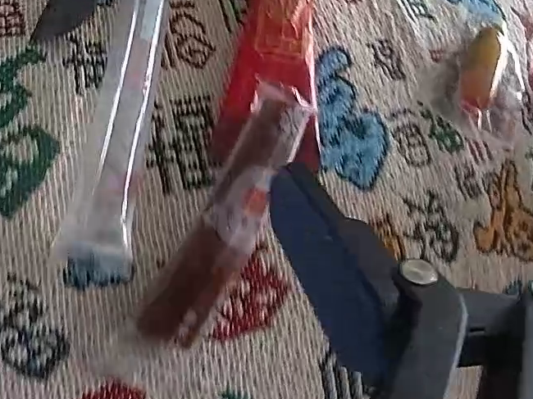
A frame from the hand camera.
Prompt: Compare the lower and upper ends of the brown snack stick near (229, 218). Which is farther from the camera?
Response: Upper

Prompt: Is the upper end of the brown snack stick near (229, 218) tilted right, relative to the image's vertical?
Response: Yes

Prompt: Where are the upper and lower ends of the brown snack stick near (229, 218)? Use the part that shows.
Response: (288, 85) and (160, 346)

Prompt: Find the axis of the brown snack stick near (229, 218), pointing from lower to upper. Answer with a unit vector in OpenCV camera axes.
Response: x=0.38, y=-0.89, z=0.26

